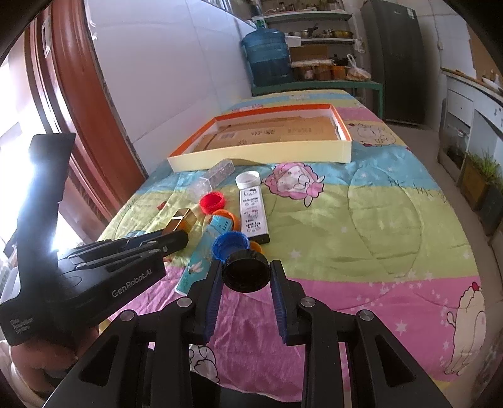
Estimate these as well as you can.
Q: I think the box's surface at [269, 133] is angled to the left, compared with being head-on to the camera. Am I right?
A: Yes
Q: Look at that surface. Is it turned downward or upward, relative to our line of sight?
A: Upward
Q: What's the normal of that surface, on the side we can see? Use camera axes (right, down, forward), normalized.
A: (-0.20, -0.77, -0.61)
